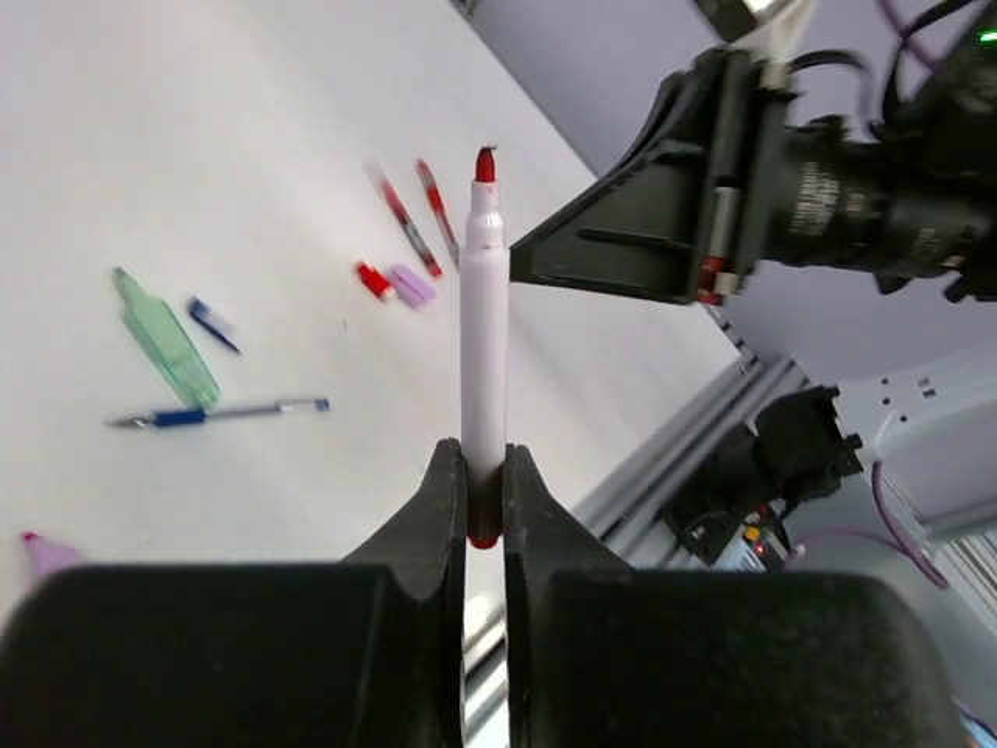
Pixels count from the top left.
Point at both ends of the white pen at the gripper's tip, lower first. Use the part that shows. (486,547) and (487,147)
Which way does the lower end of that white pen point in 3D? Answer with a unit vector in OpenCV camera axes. x=-0.01, y=0.96, z=0.26
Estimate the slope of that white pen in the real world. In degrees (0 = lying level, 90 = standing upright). 42 degrees
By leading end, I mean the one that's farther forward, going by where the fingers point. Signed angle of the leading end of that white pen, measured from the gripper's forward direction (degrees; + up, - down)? 56
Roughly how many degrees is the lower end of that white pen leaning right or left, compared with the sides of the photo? 0 degrees
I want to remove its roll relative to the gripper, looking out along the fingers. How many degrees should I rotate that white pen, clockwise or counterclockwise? 0 degrees
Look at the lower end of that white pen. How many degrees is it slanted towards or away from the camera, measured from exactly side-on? Away by 14 degrees
